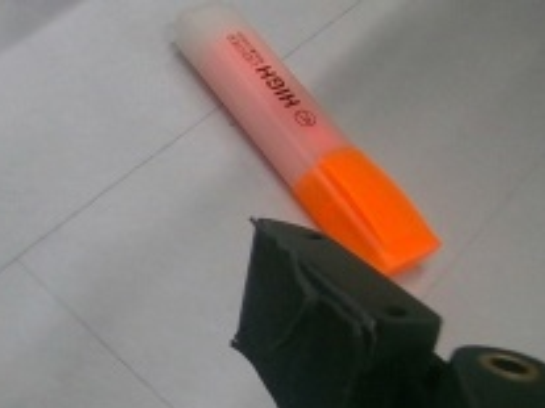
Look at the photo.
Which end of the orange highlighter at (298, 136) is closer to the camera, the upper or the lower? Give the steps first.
Ends: lower (408, 266); upper (189, 7)
Axis, upper to lower (right, down, forward): (0.56, 0.75, -0.34)
Result: Lower
